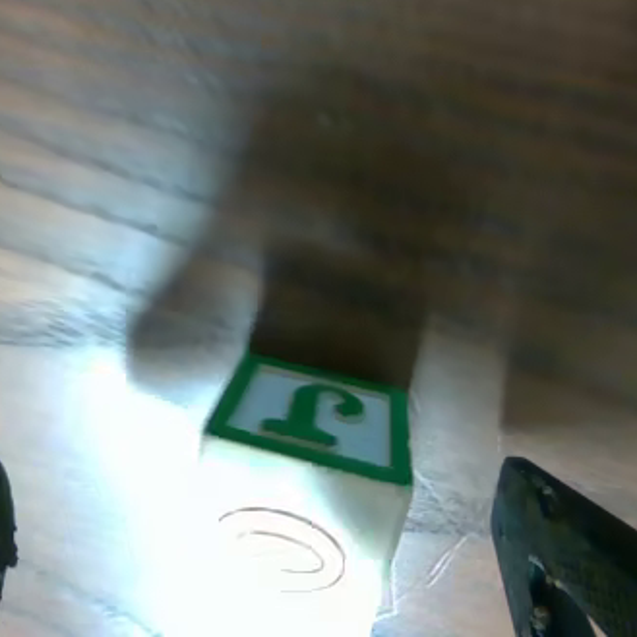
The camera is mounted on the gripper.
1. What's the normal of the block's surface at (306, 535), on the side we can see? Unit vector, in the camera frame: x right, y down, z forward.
x=-0.10, y=0.36, z=-0.93
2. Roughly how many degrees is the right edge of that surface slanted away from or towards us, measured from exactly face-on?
Towards by 9°
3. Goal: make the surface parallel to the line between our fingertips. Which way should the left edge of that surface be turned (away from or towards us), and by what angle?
Turn it towards us by 12°
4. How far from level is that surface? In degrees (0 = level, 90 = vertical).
2°
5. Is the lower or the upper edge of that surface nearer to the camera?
Upper
